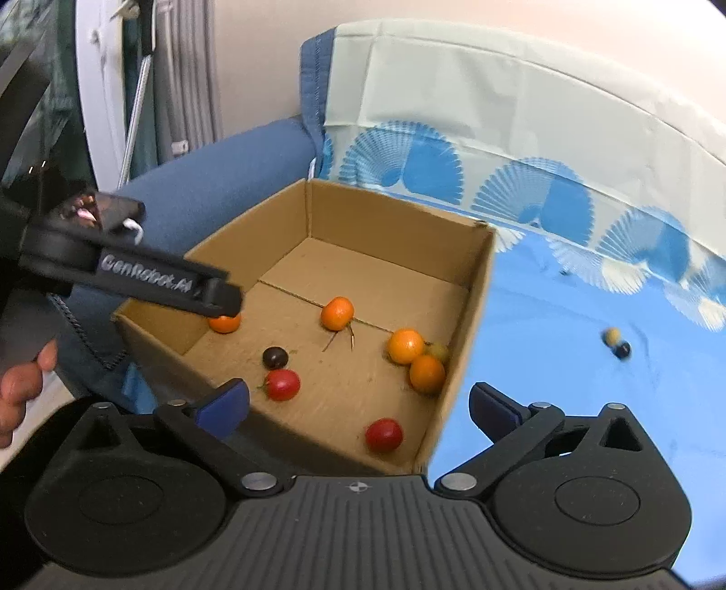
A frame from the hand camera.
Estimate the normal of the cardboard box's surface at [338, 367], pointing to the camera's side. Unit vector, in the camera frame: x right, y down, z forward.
x=0.07, y=-0.76, z=-0.64
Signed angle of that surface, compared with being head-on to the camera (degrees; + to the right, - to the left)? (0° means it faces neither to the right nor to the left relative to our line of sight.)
1
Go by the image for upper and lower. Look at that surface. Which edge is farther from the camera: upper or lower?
upper
